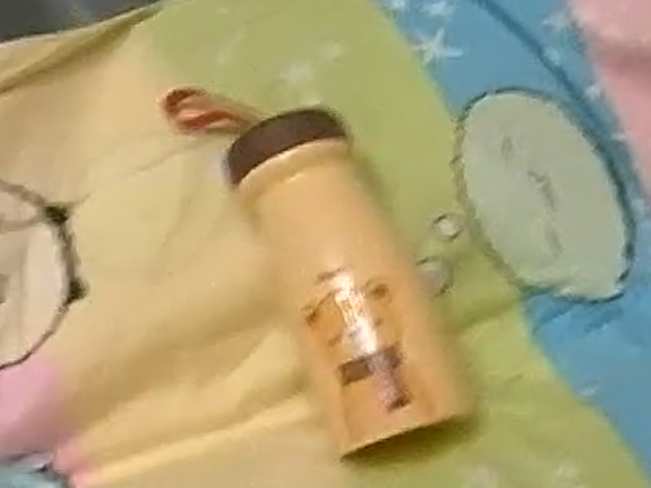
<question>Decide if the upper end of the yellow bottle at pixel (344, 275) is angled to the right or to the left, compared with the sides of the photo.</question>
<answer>Left</answer>
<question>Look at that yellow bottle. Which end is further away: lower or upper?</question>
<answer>Upper</answer>
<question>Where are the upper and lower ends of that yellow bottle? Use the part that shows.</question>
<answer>(264, 119) and (411, 437)</answer>
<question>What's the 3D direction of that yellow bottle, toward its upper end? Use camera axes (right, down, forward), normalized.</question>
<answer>(-0.39, -0.84, 0.37)</answer>
